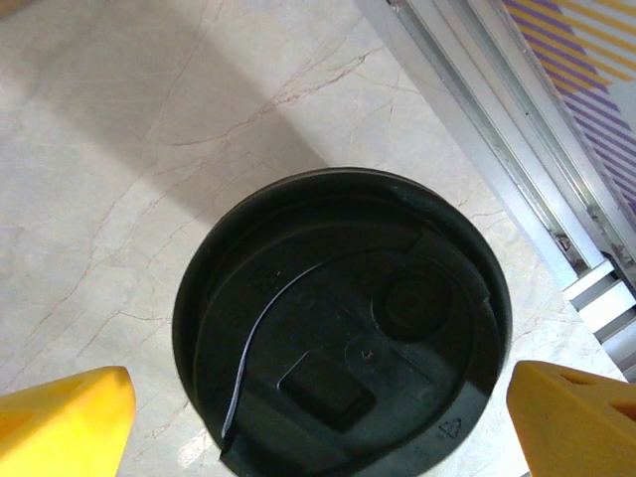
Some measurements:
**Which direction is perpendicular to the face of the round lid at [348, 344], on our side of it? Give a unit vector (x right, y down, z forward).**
(0.03, 0.26, -0.96)

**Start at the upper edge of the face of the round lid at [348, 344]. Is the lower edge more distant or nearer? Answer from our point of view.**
More distant.

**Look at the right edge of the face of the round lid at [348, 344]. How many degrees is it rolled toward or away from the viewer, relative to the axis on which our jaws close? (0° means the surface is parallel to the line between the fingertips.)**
2 degrees away.

